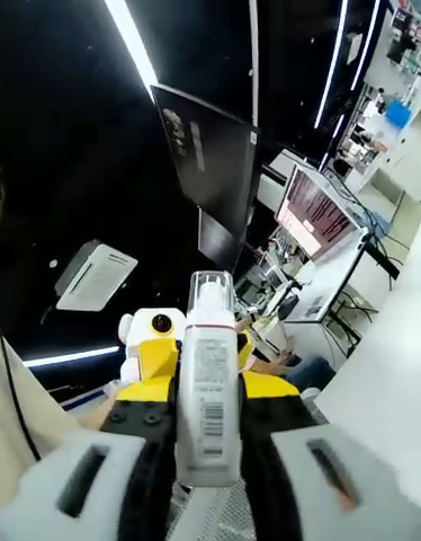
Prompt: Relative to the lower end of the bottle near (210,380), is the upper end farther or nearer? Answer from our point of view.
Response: farther

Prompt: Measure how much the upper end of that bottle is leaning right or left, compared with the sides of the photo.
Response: right by 2 degrees

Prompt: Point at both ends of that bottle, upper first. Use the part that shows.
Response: (213,272) and (207,486)

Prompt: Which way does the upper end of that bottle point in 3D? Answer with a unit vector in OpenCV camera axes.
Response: x=0.02, y=-0.73, z=0.68

